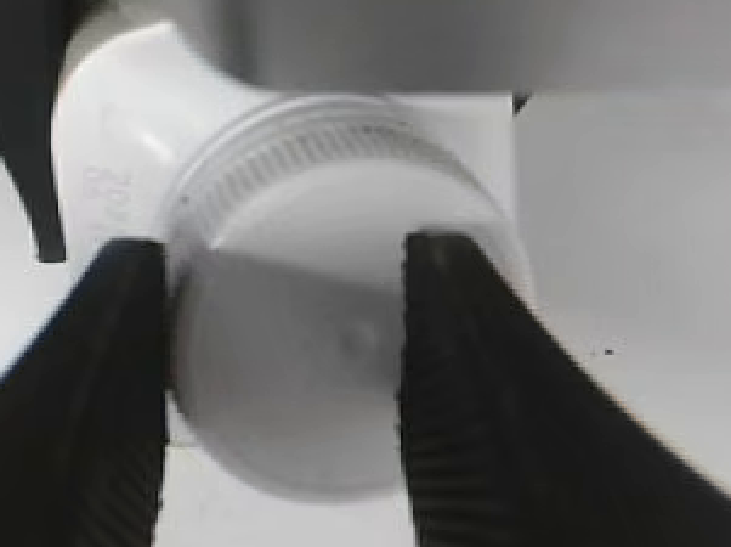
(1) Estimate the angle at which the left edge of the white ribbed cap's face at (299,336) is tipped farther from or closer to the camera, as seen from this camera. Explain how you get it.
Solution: Normal (right, down, forward): (0.16, 0.37, -0.91)
Result: closer to the camera by 7°
